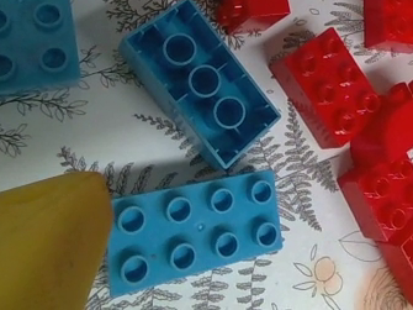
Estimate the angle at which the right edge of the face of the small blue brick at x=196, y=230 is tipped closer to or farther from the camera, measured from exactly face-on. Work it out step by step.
Normal (right, down, forward): (0.25, -0.03, -0.97)
Result: 14° farther
